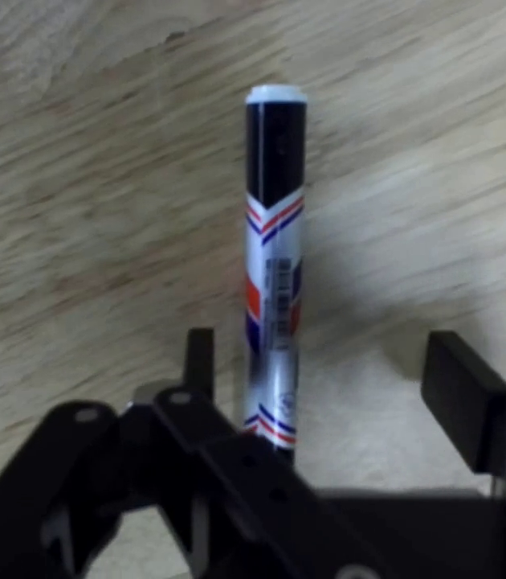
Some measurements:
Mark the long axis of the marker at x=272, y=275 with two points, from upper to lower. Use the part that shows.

x=276, y=85 and x=268, y=461

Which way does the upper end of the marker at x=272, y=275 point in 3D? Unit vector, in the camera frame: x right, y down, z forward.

(0.01, -0.97, -0.24)

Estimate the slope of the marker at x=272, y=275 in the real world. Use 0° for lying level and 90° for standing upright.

2°.

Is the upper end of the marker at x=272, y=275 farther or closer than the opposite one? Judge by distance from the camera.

Closer.

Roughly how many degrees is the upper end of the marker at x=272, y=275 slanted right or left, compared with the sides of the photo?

1° right.

